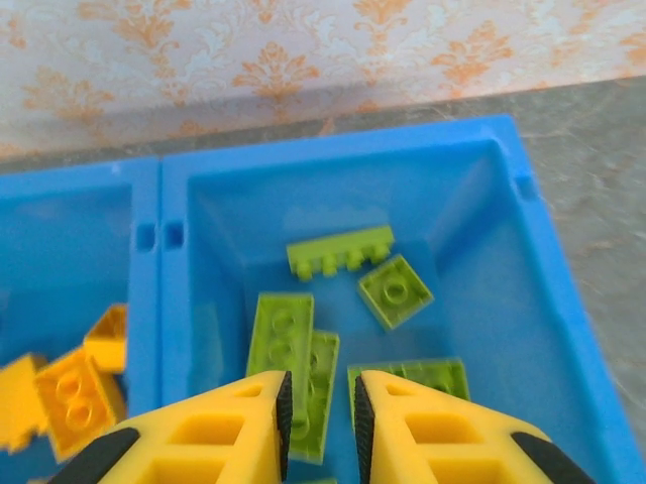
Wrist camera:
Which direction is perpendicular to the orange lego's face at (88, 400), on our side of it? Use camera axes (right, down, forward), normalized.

[-0.12, -0.27, -0.95]

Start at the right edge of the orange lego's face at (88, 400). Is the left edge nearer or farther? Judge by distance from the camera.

Farther

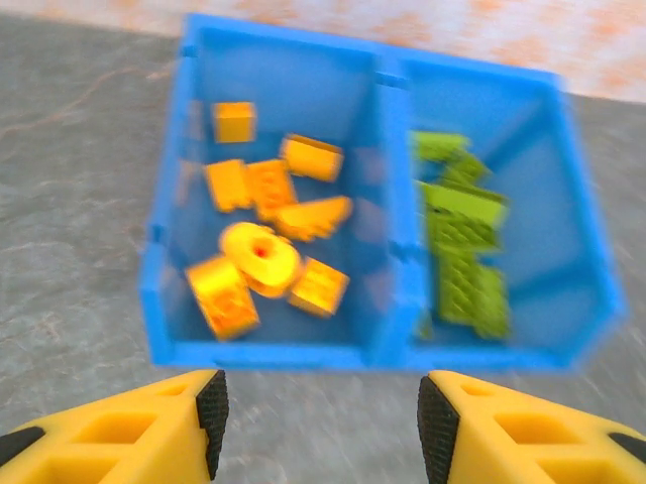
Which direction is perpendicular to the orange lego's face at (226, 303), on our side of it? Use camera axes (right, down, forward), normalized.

[0.47, 0.21, -0.86]

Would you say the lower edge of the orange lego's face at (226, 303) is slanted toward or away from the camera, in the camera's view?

Away

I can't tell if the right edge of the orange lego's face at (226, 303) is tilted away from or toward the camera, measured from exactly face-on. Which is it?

Away

